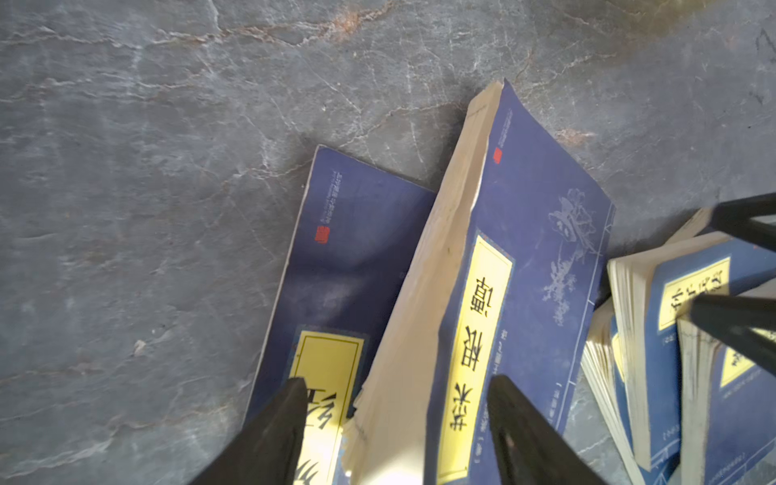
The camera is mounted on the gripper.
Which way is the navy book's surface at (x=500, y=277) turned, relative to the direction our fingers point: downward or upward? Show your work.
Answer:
Normal (right, down, forward): [0.53, -0.01, -0.85]
Fingers: [0.00, -0.46, 0.89]
Result: Up.
